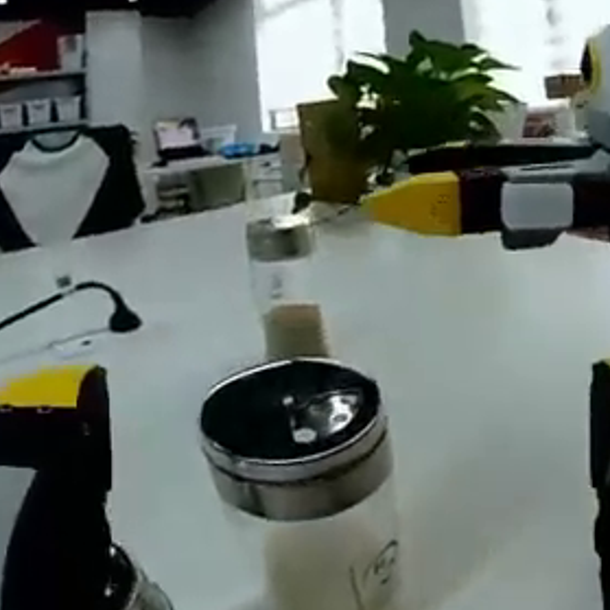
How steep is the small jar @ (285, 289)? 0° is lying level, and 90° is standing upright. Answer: 87°
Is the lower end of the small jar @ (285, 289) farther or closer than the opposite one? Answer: farther
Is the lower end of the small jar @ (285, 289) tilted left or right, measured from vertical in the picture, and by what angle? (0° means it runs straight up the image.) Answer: right by 11°
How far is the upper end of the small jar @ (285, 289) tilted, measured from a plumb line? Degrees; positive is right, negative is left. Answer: -3
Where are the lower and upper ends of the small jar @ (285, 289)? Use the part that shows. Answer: (300, 359) and (271, 217)
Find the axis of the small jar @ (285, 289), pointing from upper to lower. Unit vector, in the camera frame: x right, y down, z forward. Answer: x=0.17, y=0.90, z=0.40
